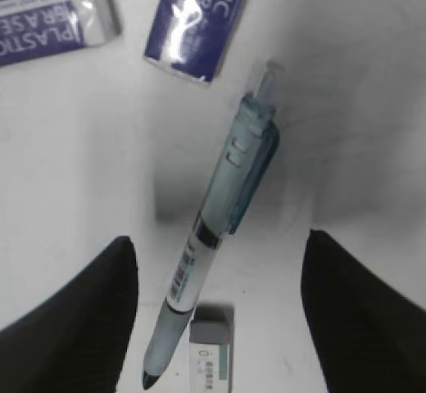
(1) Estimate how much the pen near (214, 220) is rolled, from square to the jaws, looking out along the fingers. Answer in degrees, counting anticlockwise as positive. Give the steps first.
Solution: Ends: lower (142, 388); upper (279, 68)
Axis, upper to lower (right, down, forward): (-0.33, 0.81, 0.49)
Fingers: (0.00, -0.45, 0.89)
Result: -20
